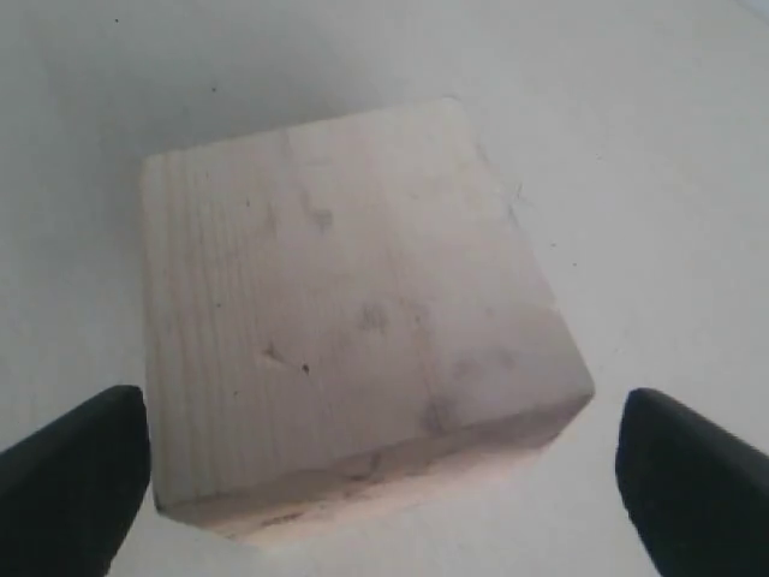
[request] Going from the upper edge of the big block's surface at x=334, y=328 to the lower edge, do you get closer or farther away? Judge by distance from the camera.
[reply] Closer
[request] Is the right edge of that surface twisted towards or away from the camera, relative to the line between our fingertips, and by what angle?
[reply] 5° towards the camera
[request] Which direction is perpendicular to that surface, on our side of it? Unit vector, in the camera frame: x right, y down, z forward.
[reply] x=-0.06, y=-0.45, z=-0.89
